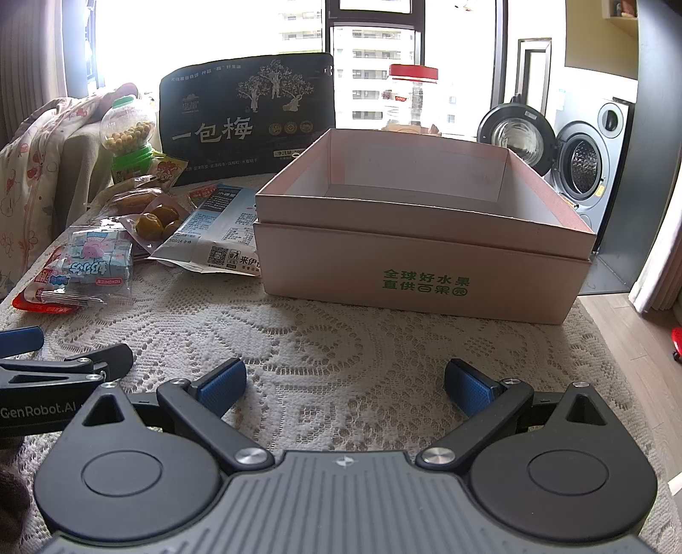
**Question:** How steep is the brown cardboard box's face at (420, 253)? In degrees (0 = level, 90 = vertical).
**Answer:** 80°.

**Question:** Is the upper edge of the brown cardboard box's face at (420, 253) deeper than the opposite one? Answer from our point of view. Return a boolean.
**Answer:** False

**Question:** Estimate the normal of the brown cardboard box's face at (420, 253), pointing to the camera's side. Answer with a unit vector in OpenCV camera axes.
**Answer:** [-0.17, 0.72, -0.67]

